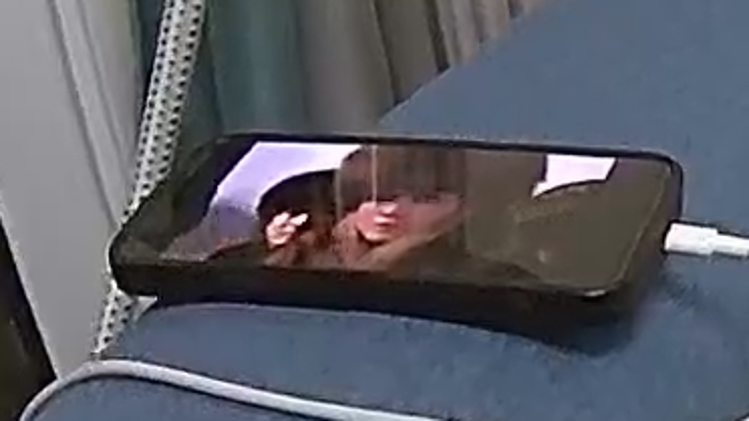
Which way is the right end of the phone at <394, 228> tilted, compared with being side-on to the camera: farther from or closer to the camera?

Closer.

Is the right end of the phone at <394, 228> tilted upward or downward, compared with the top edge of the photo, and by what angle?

4 degrees down.

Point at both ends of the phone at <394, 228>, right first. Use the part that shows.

<676, 252> and <114, 210>

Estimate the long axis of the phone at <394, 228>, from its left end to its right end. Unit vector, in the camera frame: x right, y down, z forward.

[0.91, 0.08, -0.40]

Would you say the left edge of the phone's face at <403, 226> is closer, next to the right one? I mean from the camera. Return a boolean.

False

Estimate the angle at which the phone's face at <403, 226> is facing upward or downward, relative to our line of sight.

59 degrees up.

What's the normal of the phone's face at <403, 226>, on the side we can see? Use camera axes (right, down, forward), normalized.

[-0.15, -0.85, -0.50]

